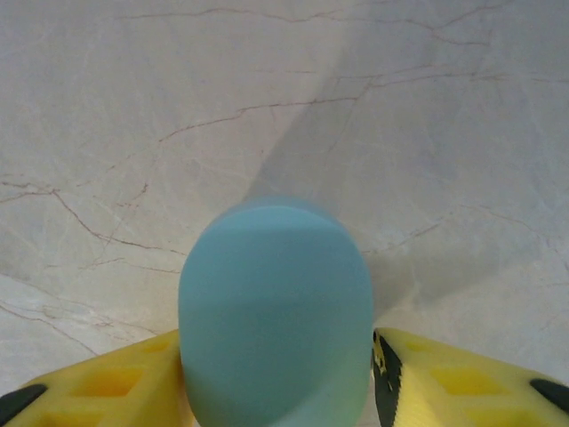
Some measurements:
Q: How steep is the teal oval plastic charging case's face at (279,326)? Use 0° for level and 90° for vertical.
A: 5 degrees
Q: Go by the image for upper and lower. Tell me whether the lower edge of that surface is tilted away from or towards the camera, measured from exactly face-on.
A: Away
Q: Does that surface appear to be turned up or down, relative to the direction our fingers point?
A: Up
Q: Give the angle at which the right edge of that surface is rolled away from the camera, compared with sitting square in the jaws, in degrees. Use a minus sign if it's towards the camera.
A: 0
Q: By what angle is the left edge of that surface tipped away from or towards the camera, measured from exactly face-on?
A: 1 degree away
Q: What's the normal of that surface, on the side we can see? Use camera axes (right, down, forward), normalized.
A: [0.00, 0.11, -0.99]
